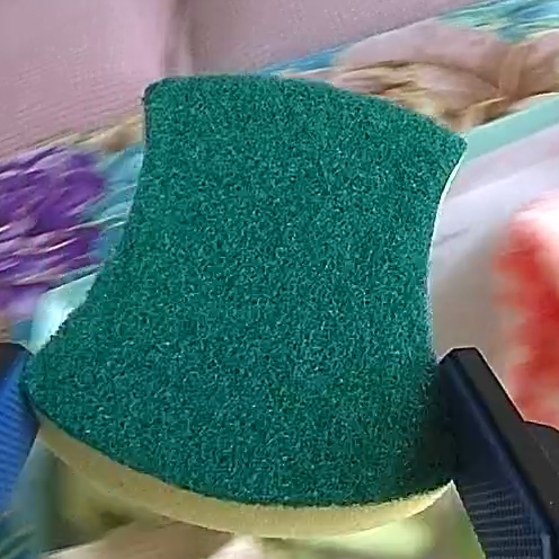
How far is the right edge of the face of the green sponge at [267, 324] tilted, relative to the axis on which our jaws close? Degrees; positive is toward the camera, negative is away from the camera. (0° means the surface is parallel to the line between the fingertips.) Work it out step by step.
Normal (right, down, forward): [0.07, -0.47, -0.88]
Line between the fingertips: [1.00, 0.00, 0.08]
Result: 0
